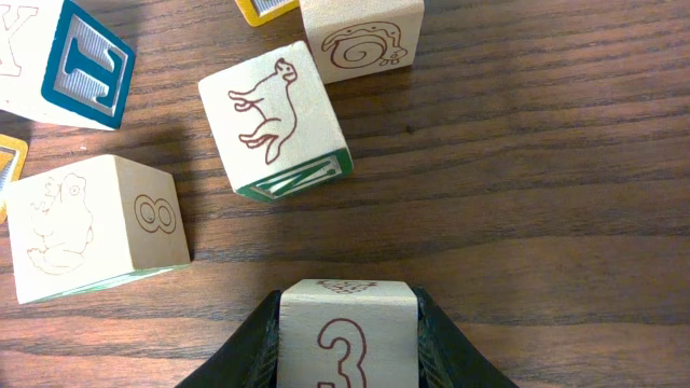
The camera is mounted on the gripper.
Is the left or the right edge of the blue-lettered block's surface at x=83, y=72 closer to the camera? left
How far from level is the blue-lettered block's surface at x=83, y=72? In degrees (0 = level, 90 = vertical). 89 degrees
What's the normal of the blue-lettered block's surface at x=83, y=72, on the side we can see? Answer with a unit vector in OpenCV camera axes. (0.99, 0.10, -0.07)
